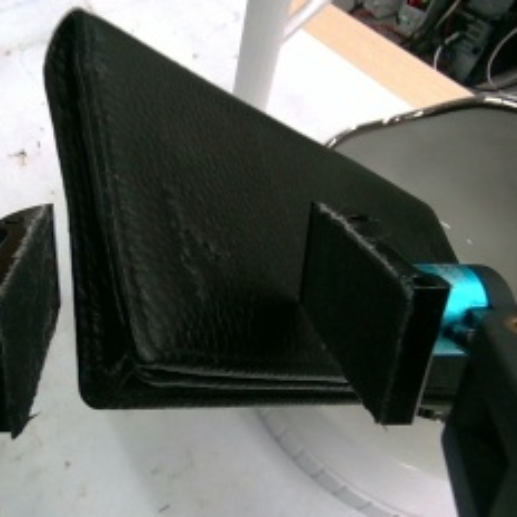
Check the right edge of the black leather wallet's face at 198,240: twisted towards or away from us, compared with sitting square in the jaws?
Away from us.

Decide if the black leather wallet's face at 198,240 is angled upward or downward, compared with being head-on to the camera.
Upward.

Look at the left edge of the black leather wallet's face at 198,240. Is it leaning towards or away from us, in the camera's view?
Towards us.

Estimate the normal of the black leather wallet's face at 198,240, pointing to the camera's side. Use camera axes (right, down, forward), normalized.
(0.70, -0.42, -0.57)

